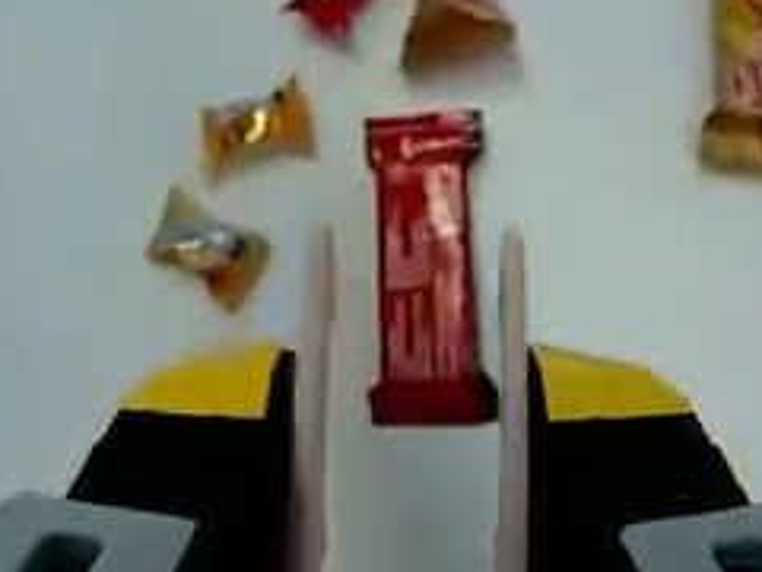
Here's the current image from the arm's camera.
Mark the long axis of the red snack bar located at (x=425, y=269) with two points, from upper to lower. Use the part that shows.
(x=417, y=113) and (x=433, y=425)

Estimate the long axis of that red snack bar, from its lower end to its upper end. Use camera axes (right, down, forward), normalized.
x=-0.03, y=-0.98, z=0.20

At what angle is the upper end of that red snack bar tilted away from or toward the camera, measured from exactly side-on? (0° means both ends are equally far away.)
14° away

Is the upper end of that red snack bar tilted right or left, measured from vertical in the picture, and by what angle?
3° left

